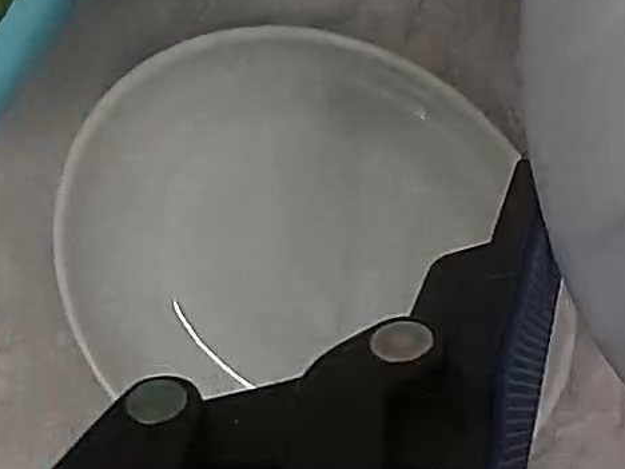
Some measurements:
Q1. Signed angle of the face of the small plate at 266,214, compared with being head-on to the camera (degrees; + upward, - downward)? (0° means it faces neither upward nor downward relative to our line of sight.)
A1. -18

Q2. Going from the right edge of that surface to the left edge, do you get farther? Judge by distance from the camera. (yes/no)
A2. Yes.

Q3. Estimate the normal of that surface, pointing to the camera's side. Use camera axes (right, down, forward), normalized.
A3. x=-0.22, y=0.33, z=-0.92

